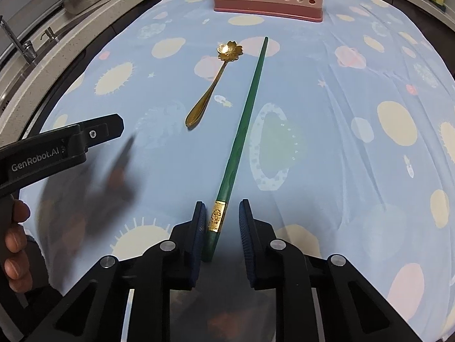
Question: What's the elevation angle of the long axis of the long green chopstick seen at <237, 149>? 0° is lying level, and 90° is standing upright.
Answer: 1 degree

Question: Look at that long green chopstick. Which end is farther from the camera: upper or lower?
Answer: Upper

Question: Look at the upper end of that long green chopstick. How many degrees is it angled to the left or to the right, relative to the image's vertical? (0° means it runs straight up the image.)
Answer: Right by 16 degrees

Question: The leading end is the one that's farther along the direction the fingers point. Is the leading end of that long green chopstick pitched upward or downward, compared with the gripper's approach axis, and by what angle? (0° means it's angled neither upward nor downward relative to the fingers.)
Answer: Up by 50 degrees

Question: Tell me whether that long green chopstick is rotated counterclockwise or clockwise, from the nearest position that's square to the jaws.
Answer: CW

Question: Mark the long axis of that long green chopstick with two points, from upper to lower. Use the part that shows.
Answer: <267, 37> and <204, 261>

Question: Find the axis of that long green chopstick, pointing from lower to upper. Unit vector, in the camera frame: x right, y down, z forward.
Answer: x=0.26, y=-0.89, z=0.36

